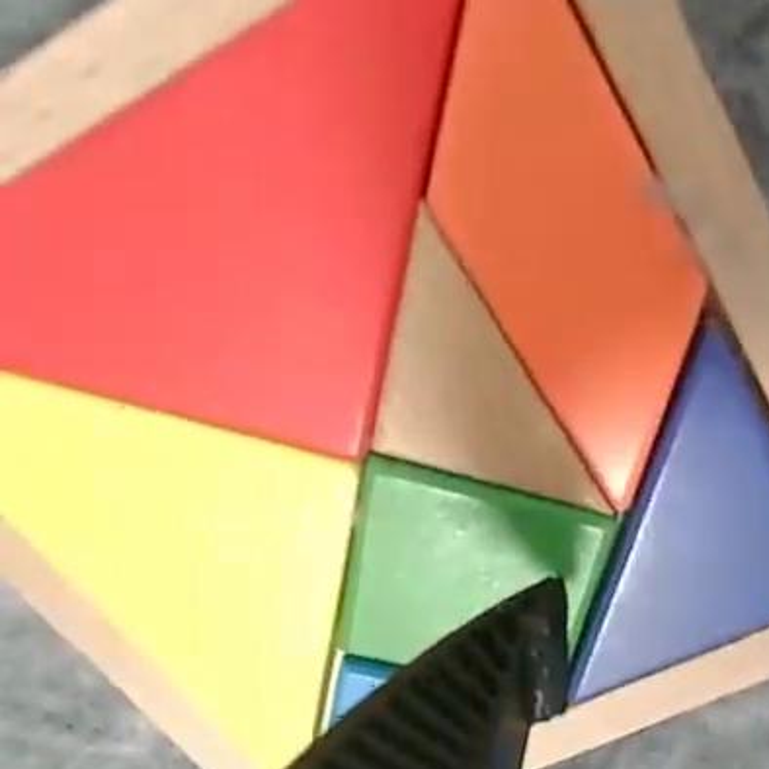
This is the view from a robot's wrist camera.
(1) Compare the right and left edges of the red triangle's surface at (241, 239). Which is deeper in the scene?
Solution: left
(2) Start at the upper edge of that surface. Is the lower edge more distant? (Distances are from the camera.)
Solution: yes
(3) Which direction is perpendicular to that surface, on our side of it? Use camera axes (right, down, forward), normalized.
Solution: (-0.26, 0.42, -0.87)
